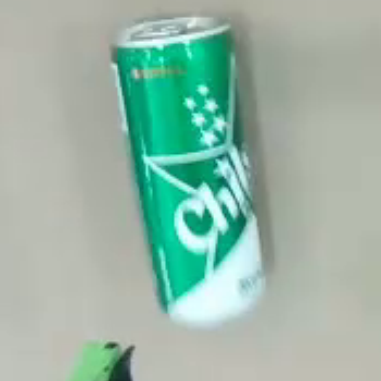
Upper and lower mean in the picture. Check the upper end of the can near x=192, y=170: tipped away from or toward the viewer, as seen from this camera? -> toward the viewer
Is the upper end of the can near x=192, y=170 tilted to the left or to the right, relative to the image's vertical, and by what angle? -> 9 degrees to the left
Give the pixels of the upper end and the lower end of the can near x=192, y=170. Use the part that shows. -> x=170, y=16 and x=218, y=323
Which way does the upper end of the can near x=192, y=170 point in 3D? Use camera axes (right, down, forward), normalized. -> (-0.15, -0.93, -0.33)
